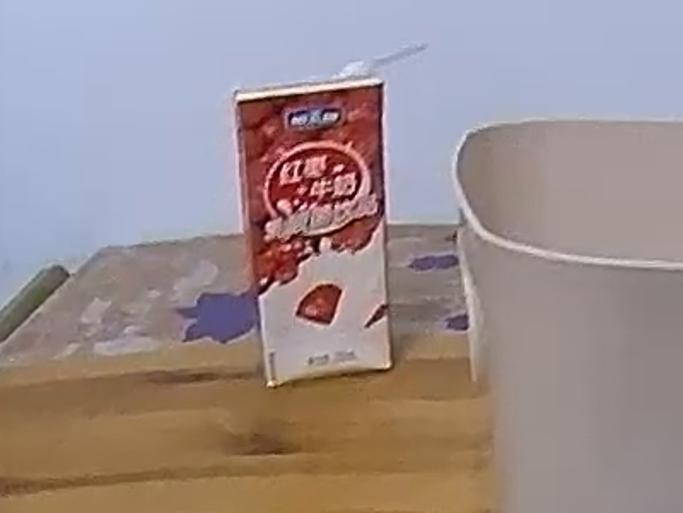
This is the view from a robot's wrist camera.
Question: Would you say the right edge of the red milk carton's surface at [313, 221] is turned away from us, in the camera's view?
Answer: Yep

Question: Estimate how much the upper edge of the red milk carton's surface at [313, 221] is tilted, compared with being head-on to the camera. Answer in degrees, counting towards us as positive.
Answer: 15

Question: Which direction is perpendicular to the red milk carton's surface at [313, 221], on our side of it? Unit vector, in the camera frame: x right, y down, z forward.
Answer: [0.17, 0.28, -0.95]

